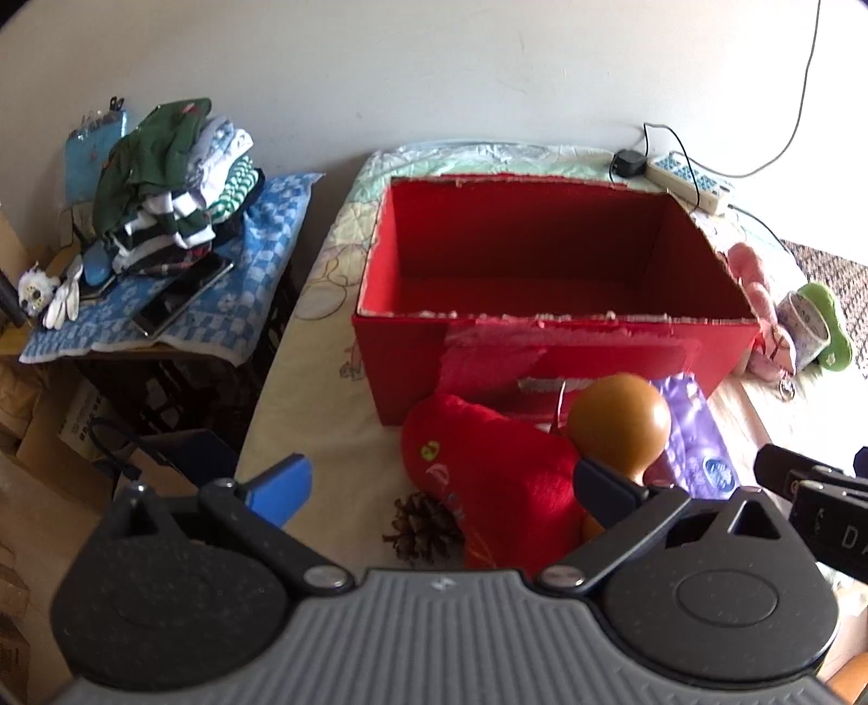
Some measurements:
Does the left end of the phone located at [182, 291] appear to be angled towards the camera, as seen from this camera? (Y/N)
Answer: Y
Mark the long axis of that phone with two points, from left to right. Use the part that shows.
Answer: [139, 331] and [226, 254]
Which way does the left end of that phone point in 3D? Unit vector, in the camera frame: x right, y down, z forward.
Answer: (-0.47, 0.67, -0.57)
